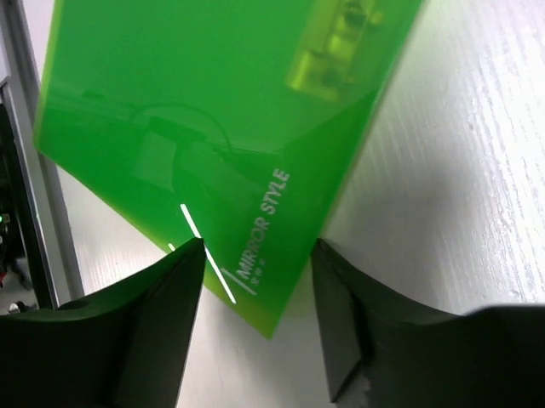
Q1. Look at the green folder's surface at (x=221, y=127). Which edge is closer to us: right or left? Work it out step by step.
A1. Normal (right, down, forward): x=-0.49, y=0.08, z=-0.87
Result: right

